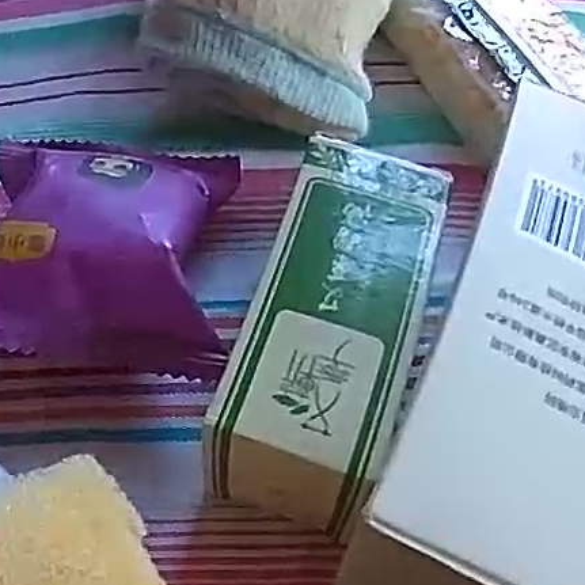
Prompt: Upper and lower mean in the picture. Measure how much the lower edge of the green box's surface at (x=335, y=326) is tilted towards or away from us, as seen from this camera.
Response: 32° towards

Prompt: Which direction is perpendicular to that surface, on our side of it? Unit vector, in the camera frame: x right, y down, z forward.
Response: x=0.04, y=-0.56, z=-0.82

